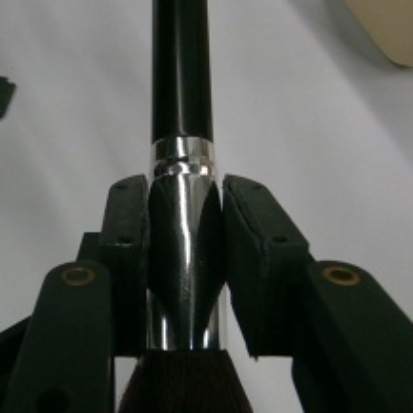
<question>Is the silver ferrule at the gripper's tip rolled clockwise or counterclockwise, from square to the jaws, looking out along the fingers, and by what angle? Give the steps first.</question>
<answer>Ends: upper column 183, row 137; lower column 191, row 349
Axis, lower to upper (right, down, forward): [-0.05, -0.98, 0.21]
Fingers: [-0.13, -0.36, 0.92]
Result: 1 degree CCW</answer>
